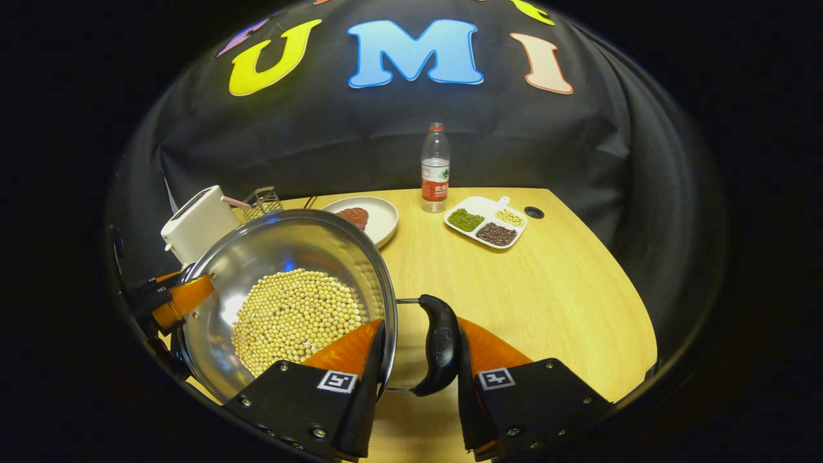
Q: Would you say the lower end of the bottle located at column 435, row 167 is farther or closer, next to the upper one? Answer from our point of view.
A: farther
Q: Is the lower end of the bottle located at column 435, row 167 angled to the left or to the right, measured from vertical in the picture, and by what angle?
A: to the left by 3 deg
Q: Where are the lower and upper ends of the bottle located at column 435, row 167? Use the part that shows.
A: column 433, row 212 and column 437, row 122
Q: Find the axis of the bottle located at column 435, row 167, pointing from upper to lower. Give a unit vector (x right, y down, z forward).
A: (-0.01, 0.87, 0.49)
